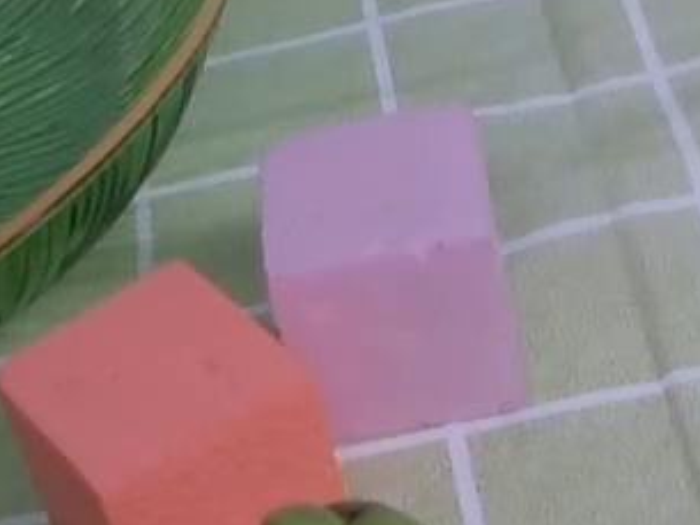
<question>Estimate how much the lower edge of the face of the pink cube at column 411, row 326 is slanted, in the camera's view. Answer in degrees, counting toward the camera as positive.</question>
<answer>-40</answer>
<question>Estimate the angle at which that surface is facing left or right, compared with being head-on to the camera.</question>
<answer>9° right</answer>
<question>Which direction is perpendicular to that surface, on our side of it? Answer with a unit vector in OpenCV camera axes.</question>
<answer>[0.09, 0.61, -0.78]</answer>
